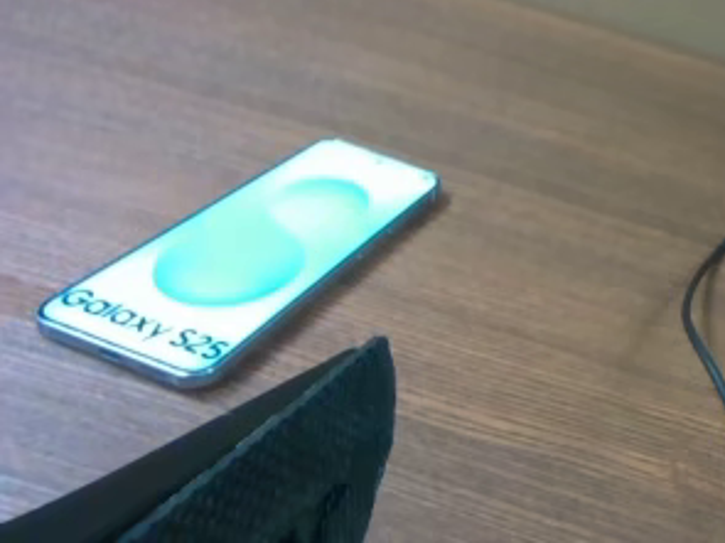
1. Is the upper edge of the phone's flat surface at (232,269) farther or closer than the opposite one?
farther
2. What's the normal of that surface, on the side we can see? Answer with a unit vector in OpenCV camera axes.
[0.00, -0.76, -0.64]
